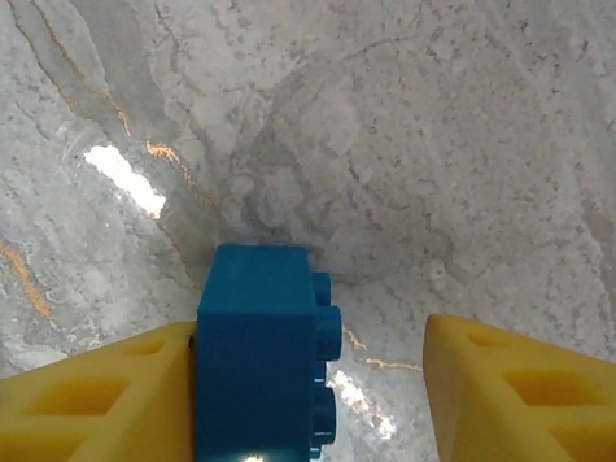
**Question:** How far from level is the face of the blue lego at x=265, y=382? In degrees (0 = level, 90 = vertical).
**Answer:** 7 degrees

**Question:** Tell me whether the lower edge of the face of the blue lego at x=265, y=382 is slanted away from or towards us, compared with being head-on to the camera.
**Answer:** Away

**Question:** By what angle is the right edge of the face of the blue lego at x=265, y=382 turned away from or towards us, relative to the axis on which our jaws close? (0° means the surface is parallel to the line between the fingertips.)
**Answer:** Away by 3 degrees

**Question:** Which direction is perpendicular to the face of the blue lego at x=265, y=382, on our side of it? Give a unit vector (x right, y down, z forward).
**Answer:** [0.04, 0.17, -0.98]

